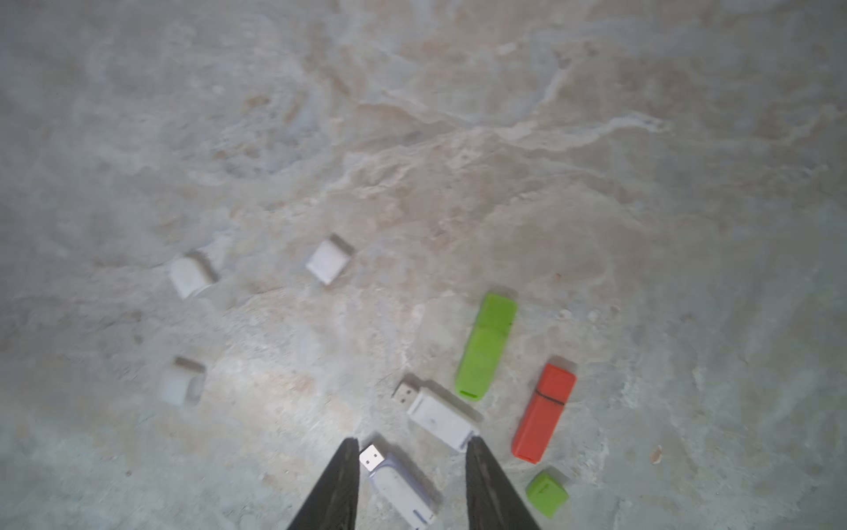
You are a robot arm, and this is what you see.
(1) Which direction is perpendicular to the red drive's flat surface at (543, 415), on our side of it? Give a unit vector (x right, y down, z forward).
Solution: [0.02, 0.09, -1.00]
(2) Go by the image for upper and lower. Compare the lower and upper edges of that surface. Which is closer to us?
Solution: The upper edge
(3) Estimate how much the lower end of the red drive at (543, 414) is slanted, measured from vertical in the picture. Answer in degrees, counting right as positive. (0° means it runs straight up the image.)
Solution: -23
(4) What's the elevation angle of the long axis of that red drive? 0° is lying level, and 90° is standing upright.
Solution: 2°
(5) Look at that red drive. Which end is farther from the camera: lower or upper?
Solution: The lower end
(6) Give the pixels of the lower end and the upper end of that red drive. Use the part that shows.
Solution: (523, 462) and (562, 368)
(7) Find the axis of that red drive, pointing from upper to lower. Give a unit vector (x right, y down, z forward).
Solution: [-0.34, 0.94, 0.08]
